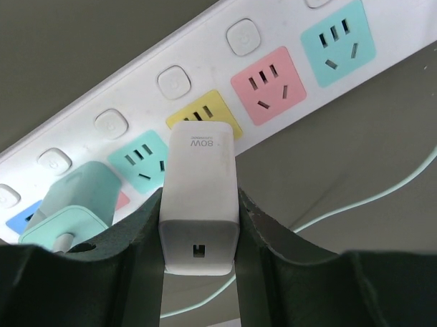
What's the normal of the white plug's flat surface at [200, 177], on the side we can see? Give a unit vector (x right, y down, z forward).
(0.07, -0.65, -0.75)
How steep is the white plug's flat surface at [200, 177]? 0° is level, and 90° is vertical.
72 degrees
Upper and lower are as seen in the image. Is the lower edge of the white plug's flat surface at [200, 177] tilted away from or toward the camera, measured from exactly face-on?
toward the camera
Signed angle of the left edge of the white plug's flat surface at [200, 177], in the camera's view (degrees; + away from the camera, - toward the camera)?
-2
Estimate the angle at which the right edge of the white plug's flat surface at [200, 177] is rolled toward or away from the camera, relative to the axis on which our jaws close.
away from the camera by 2 degrees
